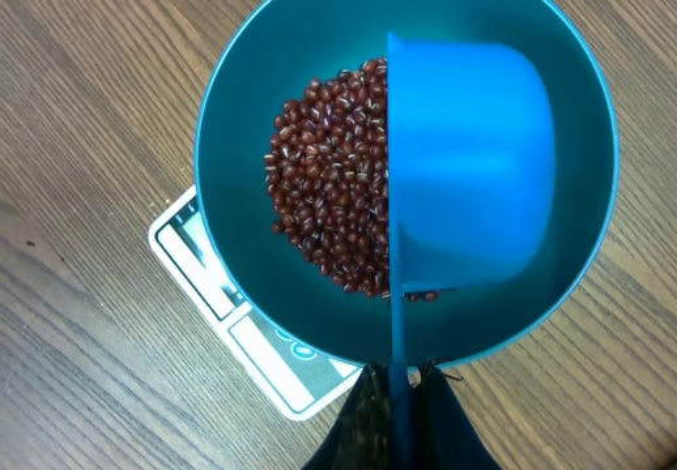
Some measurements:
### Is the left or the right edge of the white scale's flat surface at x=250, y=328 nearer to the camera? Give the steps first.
Normal (right, down, forward): [-0.29, 0.08, -0.95]
Result: right

